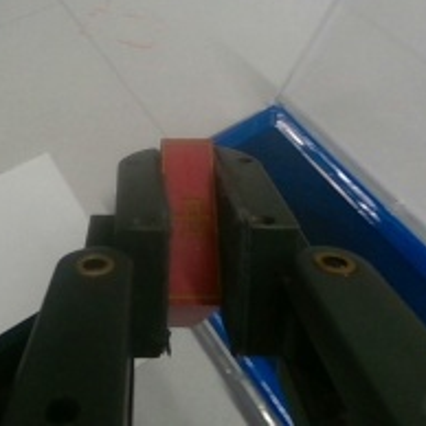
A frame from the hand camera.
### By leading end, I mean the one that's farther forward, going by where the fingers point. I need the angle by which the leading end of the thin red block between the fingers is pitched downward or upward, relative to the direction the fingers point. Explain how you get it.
Ends: upper column 187, row 138; lower column 198, row 325
Axis, lower to upper (right, down, forward): [-0.07, -0.91, 0.42]
Fingers: [-0.14, -0.41, 0.90]
Result: upward by 41 deg

